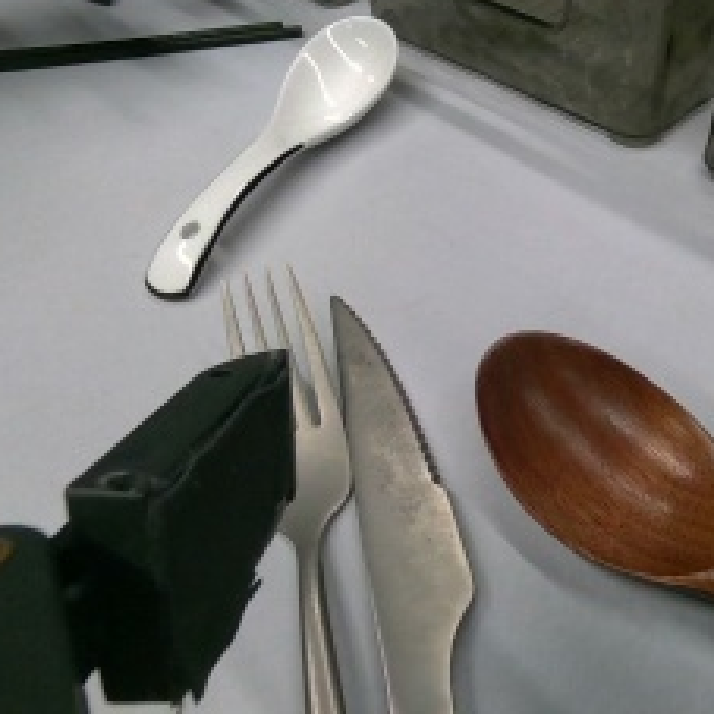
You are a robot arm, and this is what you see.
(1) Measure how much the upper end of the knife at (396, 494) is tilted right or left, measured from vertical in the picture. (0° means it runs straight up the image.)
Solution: Left by 13°.
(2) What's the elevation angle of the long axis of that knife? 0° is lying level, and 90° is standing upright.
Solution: 1°.
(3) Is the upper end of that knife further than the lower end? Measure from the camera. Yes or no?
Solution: Yes.
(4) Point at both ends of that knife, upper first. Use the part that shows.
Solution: (349, 296) and (448, 713)
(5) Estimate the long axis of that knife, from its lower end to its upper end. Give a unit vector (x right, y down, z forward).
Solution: (-0.16, -0.72, 0.67)
